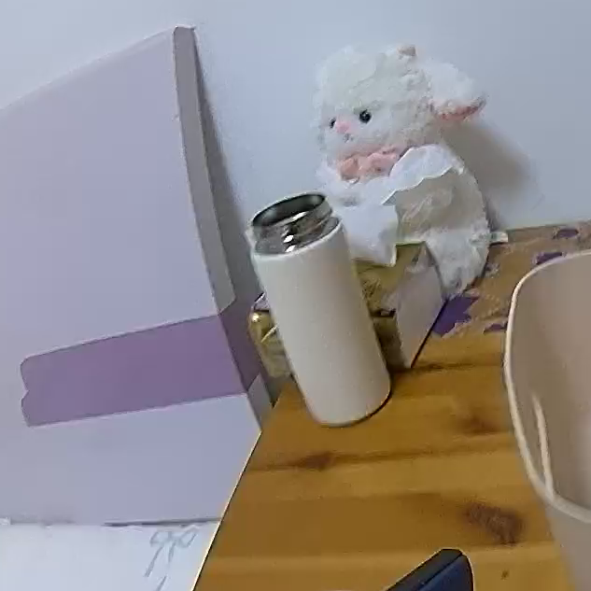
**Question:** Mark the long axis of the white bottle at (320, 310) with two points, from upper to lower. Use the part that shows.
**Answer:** (288, 197) and (358, 422)

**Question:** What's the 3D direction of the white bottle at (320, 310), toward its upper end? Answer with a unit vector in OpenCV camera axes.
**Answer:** (-0.30, -0.87, -0.39)

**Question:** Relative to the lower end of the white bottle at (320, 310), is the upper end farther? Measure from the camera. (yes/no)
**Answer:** No

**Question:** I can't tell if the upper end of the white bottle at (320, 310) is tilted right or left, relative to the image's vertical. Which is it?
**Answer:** Left

